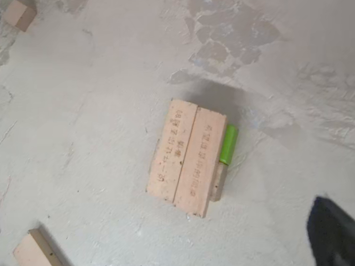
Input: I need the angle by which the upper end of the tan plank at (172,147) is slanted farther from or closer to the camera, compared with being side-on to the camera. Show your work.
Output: Ends: upper (185,101); lower (158,197)
Axis, lower to upper (right, down, forward): [0.30, -0.95, 0.04]
Result: 0 degrees
